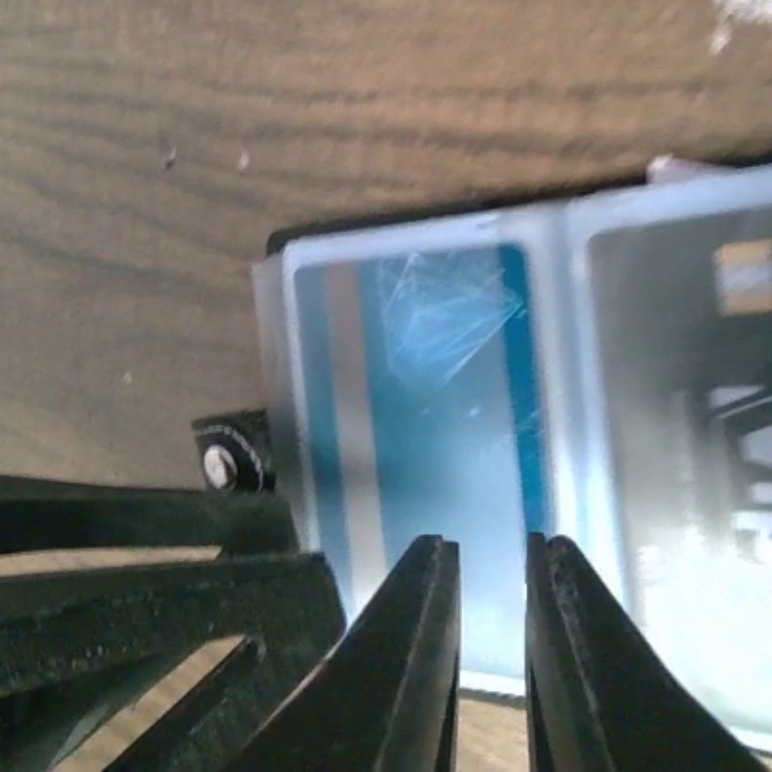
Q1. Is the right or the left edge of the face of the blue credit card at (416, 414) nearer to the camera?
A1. the right edge

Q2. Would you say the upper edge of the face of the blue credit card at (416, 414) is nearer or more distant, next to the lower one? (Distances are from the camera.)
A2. nearer

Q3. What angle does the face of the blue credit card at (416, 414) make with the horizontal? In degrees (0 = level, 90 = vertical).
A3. 1 degree

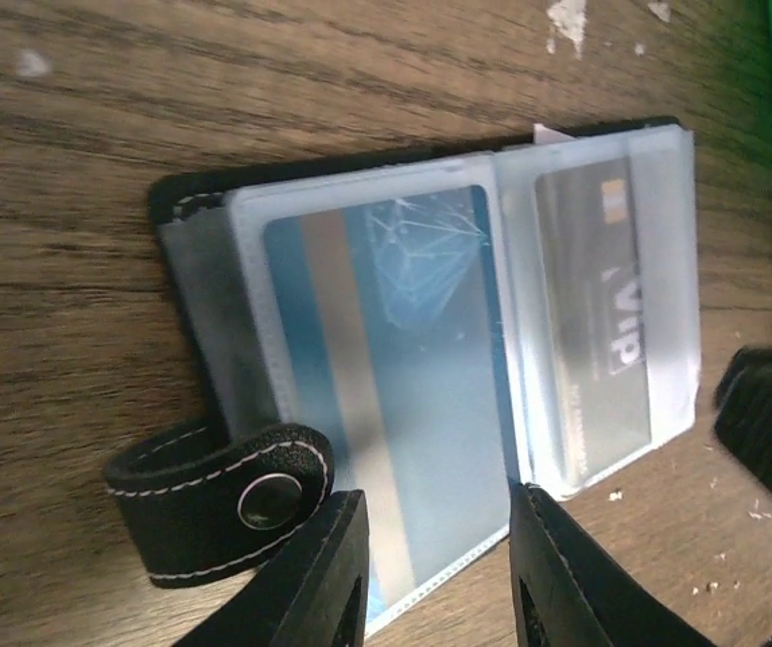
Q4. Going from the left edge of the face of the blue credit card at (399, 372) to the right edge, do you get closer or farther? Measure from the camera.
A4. farther

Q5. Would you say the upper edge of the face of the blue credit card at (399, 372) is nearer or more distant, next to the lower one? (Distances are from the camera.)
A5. nearer

